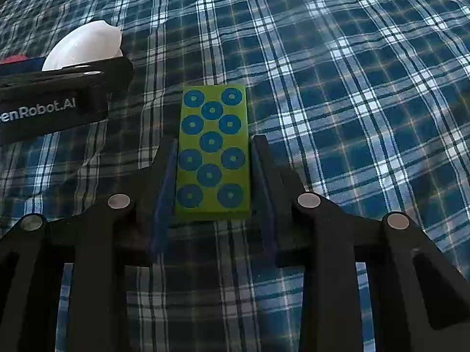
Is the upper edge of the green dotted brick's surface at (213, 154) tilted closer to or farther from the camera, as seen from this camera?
Farther from the camera
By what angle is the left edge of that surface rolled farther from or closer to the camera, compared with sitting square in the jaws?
4° farther from the camera
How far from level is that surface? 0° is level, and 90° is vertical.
10°
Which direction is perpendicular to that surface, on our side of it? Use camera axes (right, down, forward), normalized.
x=-0.02, y=-0.28, z=-0.96
